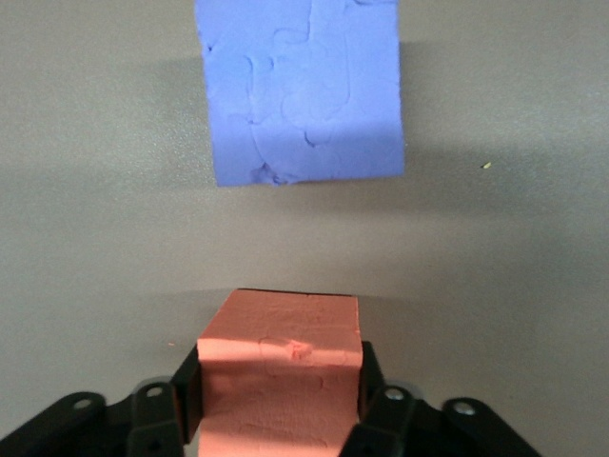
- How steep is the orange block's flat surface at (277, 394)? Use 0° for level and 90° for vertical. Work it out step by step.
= Normal (right, down, forward): [-0.06, 0.13, -0.99]
Up: [-0.06, 0.18, -0.98]
Result: 3°
